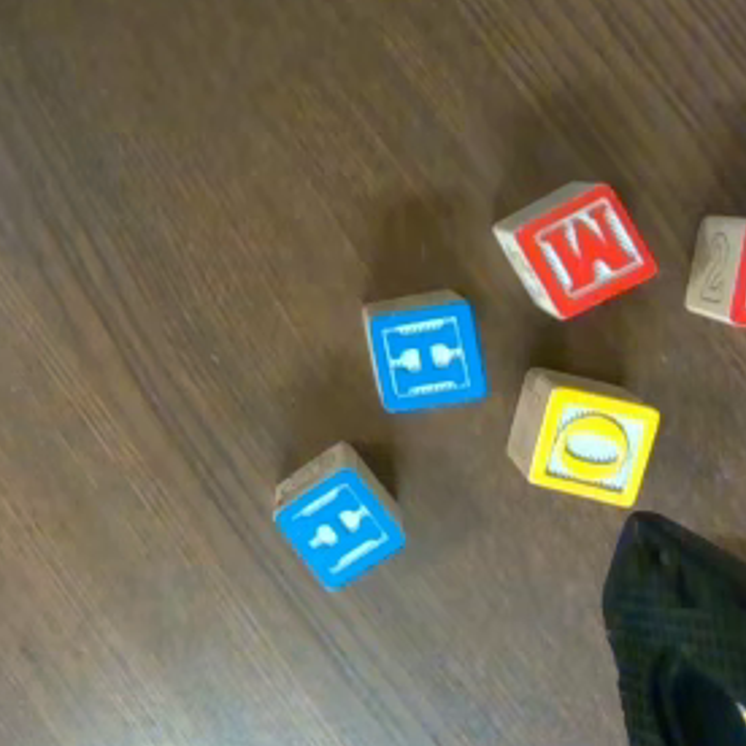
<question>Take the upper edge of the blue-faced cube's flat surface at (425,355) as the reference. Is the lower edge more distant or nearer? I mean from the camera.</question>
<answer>more distant</answer>
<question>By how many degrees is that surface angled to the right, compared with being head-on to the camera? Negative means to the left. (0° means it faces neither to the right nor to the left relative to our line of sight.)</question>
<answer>7</answer>
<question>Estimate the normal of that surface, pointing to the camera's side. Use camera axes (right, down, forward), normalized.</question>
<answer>[0.06, 0.20, -0.98]</answer>
